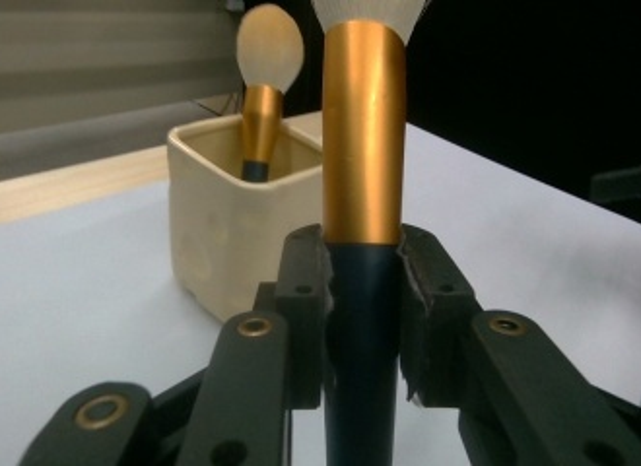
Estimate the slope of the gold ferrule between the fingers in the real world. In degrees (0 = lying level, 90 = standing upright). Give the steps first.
Ends: upper (367, 21); lower (360, 242)
Axis, lower to upper (right, down, forward): x=0.03, y=-1.00, z=-0.02
Up: x=0.18, y=-0.80, z=-0.57
Result: 55 deg
